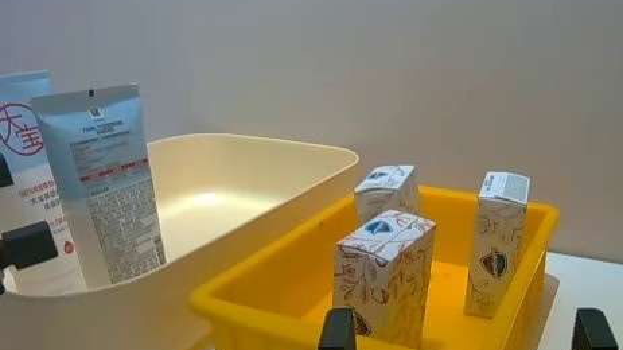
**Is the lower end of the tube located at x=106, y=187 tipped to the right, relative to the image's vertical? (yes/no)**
Yes.

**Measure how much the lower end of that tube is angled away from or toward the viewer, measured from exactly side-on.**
Away by 19°.

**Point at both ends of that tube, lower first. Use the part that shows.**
x=128, y=280 and x=82, y=88

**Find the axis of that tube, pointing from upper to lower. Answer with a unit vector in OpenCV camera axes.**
(0.06, 0.94, 0.33)

